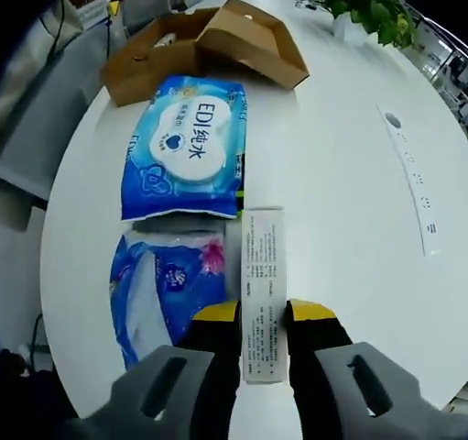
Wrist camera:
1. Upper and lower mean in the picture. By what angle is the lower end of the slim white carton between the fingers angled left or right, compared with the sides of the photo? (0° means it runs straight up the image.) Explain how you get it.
Ends: lower (265,383); upper (263,207)
Result: right by 1 degree
